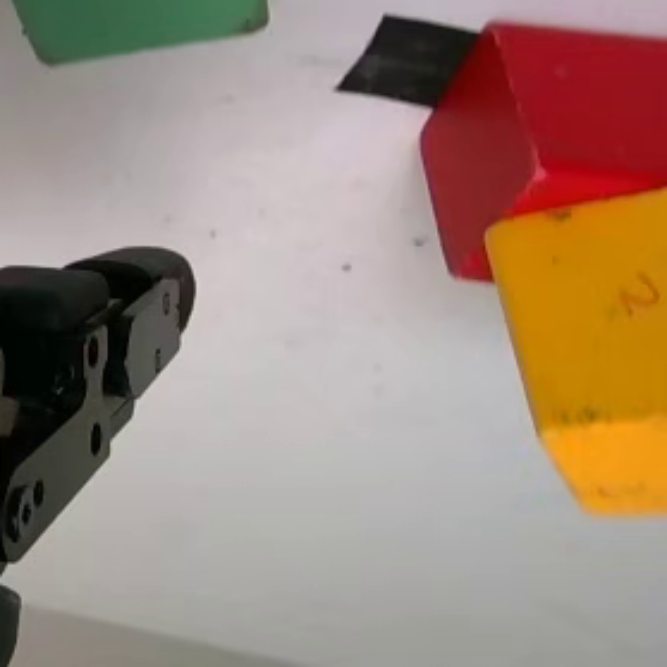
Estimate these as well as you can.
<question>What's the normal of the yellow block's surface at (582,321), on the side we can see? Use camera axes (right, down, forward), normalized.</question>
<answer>(-0.32, -0.41, -0.85)</answer>
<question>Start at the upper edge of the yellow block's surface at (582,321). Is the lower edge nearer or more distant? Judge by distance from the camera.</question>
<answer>Nearer.</answer>
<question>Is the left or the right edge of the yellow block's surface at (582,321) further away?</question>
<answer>The left edge.</answer>
